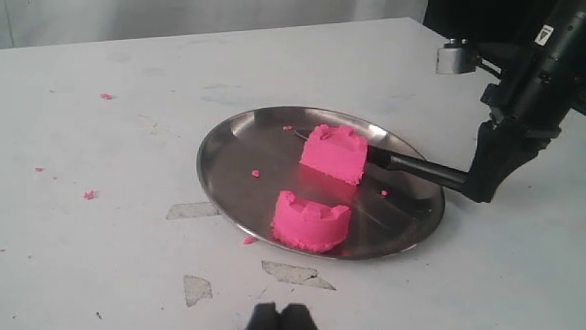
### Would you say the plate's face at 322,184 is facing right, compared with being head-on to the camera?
Yes.

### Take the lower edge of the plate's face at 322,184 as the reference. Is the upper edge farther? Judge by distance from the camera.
Yes.

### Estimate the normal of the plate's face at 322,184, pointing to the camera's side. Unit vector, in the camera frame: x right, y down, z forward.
(0.14, -0.81, -0.57)

